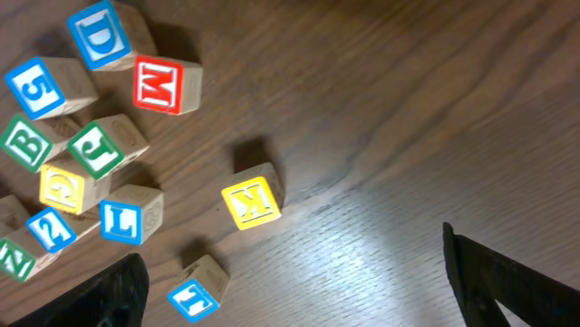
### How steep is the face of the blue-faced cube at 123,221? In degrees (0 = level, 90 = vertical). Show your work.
Normal (right, down, forward): [-0.08, 0.29, -0.95]
Up: [-0.09, 0.29, -0.95]
Result: 0°

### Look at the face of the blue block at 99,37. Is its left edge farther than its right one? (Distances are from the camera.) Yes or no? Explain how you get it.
Normal (right, down, forward): [-0.08, 0.29, -0.95]
Result: yes

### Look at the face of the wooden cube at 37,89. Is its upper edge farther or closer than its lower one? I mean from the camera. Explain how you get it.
Normal (right, down, forward): [-0.09, 0.29, -0.95]
Result: closer

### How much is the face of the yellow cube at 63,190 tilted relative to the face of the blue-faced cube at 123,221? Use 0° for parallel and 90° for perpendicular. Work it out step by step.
Normal (right, down, forward): [-0.08, 0.31, -0.95]
Other normal: [-0.08, 0.29, -0.95]
Result: 1°

